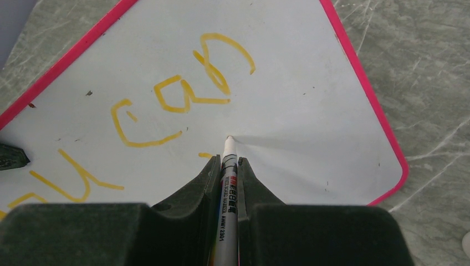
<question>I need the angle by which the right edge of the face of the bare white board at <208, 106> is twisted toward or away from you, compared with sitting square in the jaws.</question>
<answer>9° away from me</answer>
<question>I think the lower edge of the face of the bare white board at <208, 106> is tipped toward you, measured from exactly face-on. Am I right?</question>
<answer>No</answer>
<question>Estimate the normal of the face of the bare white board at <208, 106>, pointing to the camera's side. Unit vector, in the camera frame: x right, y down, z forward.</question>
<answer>(0.13, 0.44, -0.89)</answer>
